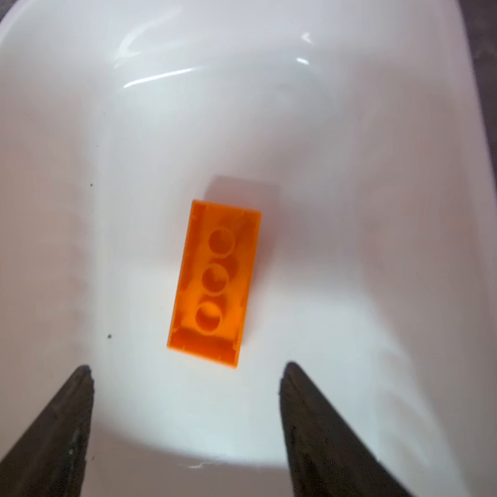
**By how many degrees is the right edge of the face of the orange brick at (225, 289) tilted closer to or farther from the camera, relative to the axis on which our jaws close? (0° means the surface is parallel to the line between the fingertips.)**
closer to the camera by 16°

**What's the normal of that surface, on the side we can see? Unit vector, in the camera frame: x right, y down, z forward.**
x=-0.07, y=0.01, z=-1.00

